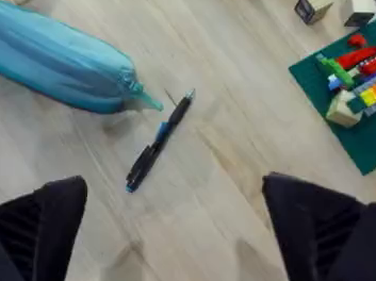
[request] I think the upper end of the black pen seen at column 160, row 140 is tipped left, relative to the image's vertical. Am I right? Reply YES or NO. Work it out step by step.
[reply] Ends: upper column 194, row 89; lower column 127, row 190
Result: NO
